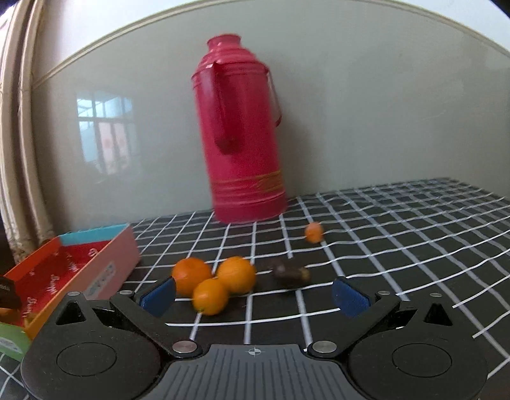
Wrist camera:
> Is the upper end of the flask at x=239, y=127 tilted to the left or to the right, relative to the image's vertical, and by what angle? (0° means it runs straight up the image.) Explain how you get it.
Ends: upper x=229, y=33; lower x=249, y=222
Result: To the left by 6 degrees.
